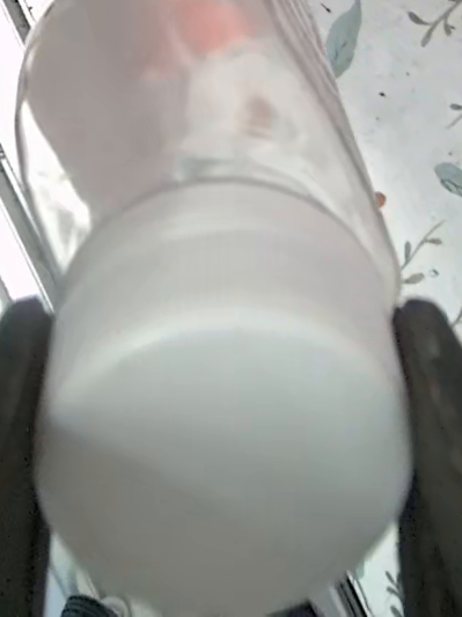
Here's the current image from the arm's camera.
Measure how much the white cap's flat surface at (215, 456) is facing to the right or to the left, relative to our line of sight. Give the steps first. Normal (right, down, forward): (0.02, 0.59, -0.81)
Result: to the right by 1°
